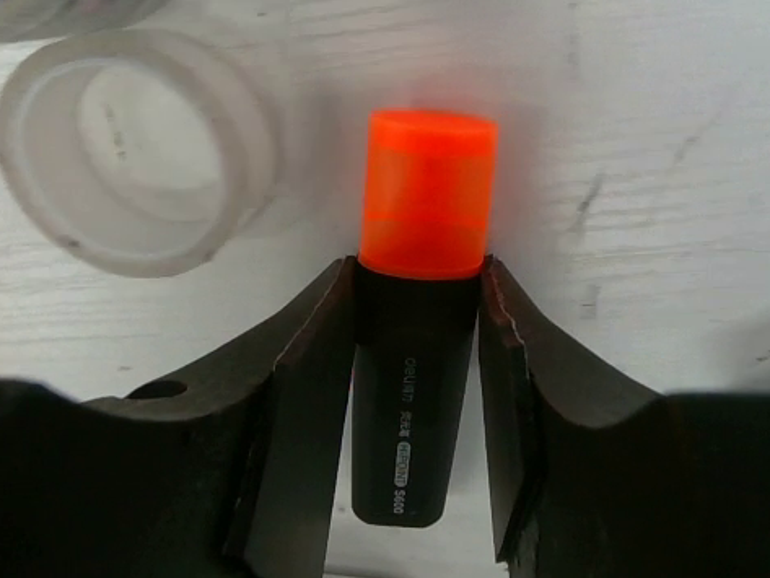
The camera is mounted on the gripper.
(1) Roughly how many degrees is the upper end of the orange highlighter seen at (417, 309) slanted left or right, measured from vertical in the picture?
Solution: 4 degrees right.
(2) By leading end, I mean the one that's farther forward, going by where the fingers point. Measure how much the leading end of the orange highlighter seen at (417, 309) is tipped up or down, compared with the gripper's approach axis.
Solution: 55 degrees up.
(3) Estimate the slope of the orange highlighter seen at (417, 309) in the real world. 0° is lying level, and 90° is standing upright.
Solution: 3 degrees.
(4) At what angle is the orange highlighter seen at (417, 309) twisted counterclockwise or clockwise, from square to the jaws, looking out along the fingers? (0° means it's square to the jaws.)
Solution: 5 degrees clockwise.
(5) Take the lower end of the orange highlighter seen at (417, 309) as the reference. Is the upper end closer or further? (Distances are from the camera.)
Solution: Closer.
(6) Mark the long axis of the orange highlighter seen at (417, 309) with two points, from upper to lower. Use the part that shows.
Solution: (432, 111) and (402, 525)
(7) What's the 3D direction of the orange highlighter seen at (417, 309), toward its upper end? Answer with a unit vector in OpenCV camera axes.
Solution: [0.05, -0.91, -0.41]
